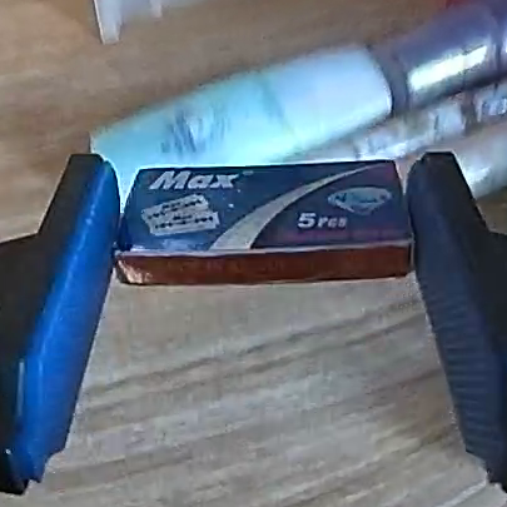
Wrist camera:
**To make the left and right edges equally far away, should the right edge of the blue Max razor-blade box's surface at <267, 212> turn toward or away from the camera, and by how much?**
Turn it away from the camera by 5 deg.

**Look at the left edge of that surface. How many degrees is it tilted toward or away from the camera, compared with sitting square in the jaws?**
Away from the camera by 5 deg.

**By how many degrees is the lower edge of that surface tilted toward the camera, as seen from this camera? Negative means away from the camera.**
39

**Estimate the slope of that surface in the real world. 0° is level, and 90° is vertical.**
14 deg.

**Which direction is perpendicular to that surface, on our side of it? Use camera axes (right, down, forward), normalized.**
(-0.08, -0.58, -0.81)

